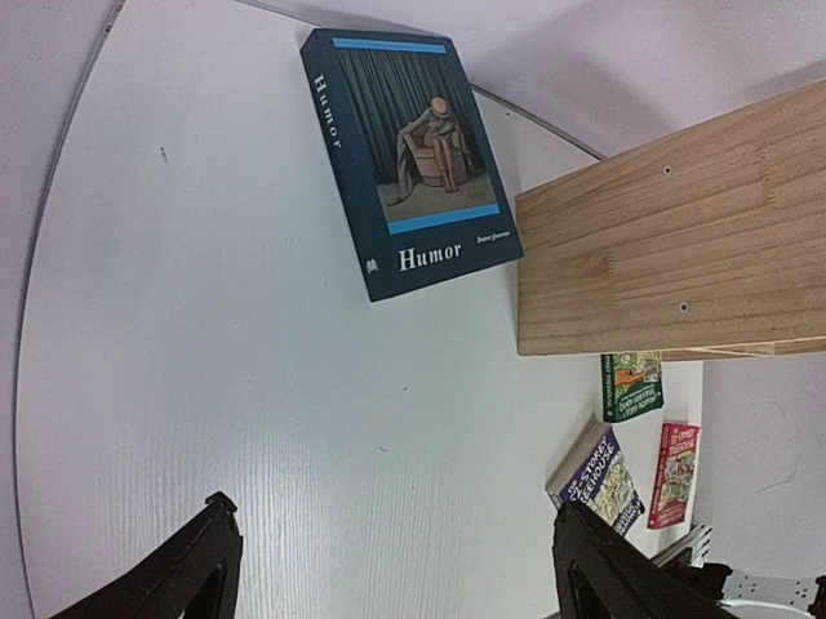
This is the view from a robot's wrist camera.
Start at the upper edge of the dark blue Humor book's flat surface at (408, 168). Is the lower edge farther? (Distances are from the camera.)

No

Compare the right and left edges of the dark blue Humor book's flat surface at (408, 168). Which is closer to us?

Left

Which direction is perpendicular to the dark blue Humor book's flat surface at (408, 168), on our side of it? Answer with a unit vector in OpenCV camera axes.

(0.53, -0.09, -0.85)

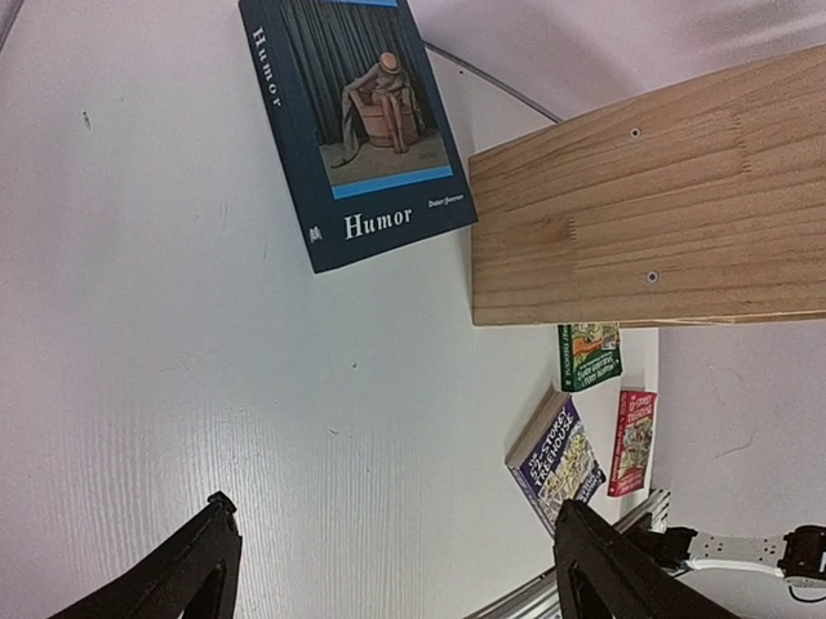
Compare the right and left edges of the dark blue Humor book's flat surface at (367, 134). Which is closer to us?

Left

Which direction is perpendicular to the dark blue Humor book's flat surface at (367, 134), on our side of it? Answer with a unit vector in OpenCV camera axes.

(0.62, -0.04, -0.78)

